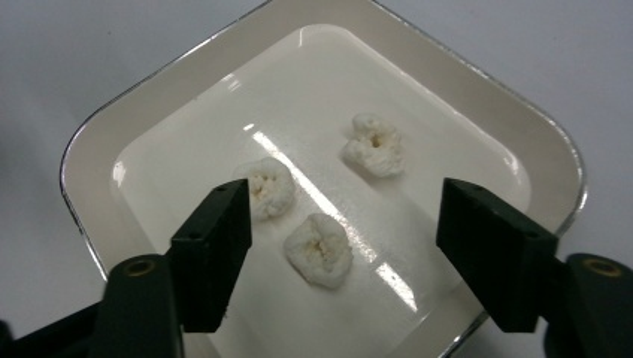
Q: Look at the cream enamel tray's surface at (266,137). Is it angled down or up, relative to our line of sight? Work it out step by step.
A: Normal (right, down, forward): (-0.10, -0.42, -0.90)
Result: up
